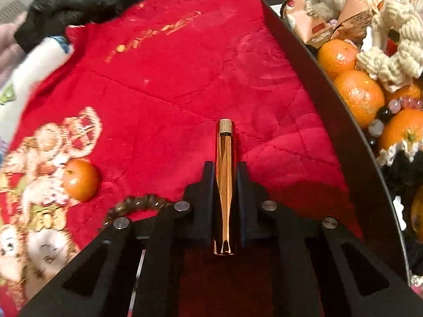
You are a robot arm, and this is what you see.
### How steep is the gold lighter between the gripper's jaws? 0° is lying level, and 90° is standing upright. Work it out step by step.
Ends: lower (225, 255); upper (225, 118)
Axis, upper to lower (right, down, forward): x=-0.04, y=0.85, z=-0.53
Up: x=-0.28, y=-0.44, z=-0.85
Result: 5 deg.

